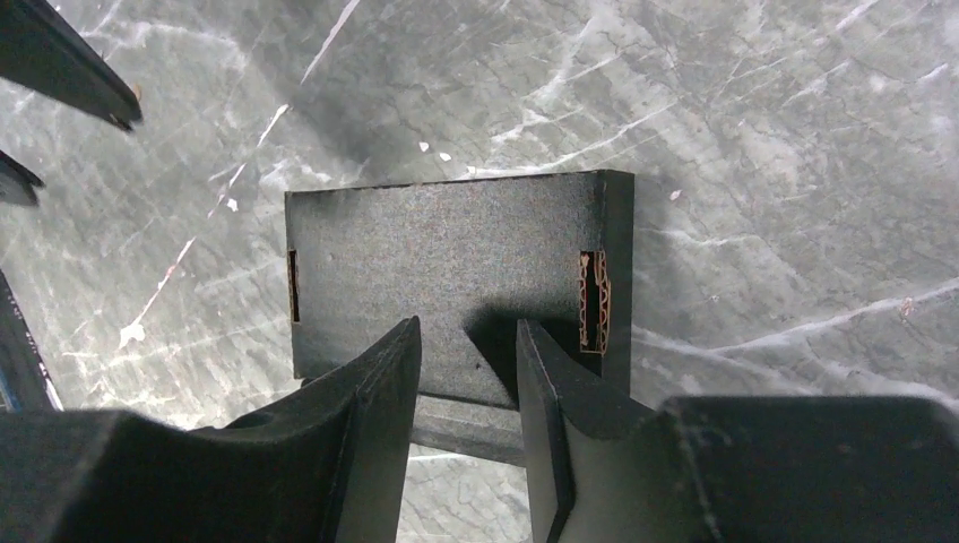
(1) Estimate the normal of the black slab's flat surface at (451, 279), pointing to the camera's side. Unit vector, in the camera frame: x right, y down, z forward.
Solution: [-0.49, 0.06, -0.87]
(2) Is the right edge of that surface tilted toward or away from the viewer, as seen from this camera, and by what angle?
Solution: Toward the viewer by 32 degrees
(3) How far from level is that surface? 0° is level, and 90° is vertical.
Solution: 3 degrees
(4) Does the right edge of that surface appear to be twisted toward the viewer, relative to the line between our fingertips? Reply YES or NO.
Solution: YES
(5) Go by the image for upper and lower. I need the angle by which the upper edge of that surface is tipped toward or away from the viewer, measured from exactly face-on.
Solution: Toward the viewer by 5 degrees
